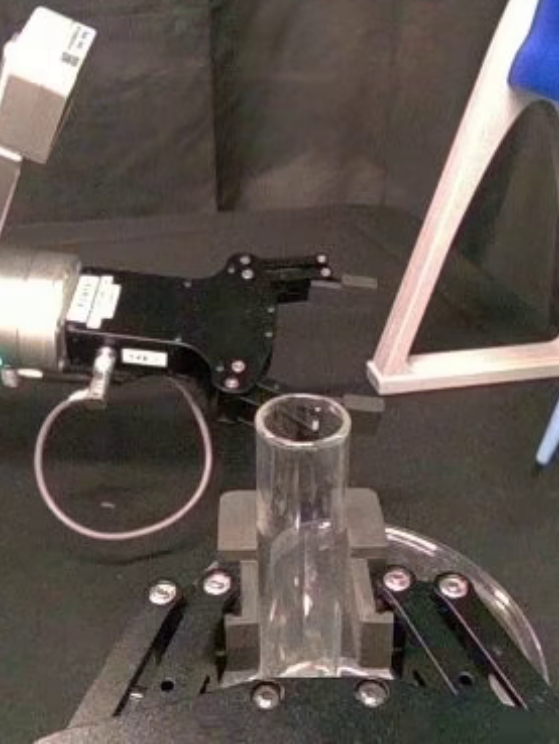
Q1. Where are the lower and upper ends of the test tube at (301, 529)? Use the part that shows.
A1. (307, 677) and (296, 396)

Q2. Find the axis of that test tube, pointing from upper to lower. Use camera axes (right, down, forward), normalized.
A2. [0.04, 0.96, 0.28]

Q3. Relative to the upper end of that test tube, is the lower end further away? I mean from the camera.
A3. yes

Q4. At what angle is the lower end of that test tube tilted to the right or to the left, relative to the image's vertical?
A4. 2° to the right

